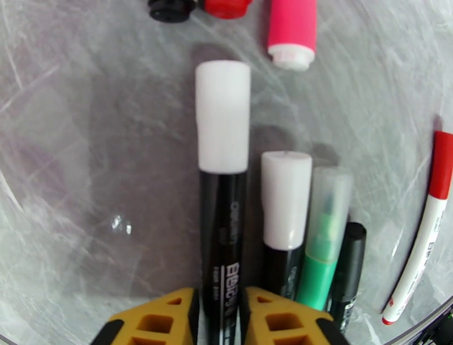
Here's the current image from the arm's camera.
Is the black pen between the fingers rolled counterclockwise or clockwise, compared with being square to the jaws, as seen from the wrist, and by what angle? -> 1° CW
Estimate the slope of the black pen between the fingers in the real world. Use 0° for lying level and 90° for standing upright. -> 3°
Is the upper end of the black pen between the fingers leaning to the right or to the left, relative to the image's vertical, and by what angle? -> 1° right
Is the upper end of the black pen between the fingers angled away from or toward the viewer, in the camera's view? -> toward
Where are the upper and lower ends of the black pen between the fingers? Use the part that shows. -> column 225, row 60 and column 219, row 344
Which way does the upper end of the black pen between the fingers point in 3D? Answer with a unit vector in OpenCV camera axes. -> x=0.02, y=-0.98, z=-0.21
